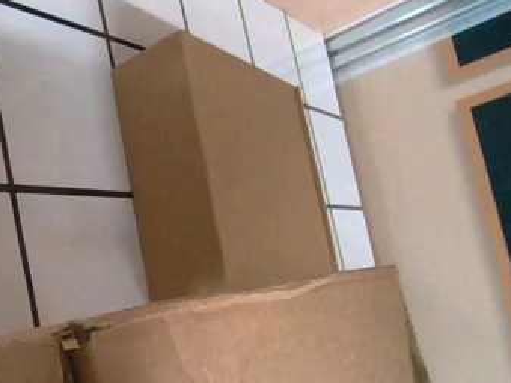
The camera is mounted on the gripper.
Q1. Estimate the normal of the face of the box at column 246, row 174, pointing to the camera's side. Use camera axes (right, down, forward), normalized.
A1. x=0.86, y=-0.27, z=-0.43

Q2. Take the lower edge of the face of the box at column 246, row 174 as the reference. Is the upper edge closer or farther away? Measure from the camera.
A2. farther away

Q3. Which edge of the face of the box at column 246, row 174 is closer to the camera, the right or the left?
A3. left

